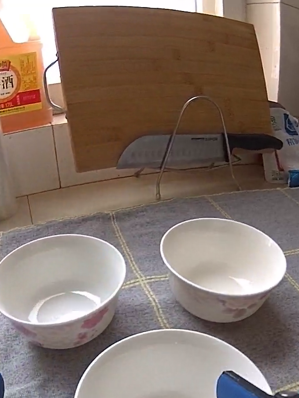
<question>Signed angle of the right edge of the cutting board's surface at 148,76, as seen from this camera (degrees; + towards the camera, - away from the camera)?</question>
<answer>-25</answer>
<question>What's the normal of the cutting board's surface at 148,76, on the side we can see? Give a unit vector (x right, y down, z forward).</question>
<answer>[0.41, 0.08, -0.91]</answer>
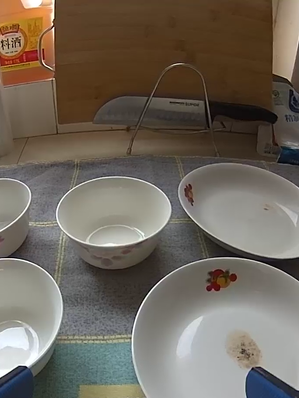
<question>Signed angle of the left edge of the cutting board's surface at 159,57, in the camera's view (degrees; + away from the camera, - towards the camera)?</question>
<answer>-12</answer>
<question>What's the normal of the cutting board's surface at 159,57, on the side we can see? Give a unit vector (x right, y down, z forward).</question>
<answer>[0.18, 0.28, -0.94]</answer>
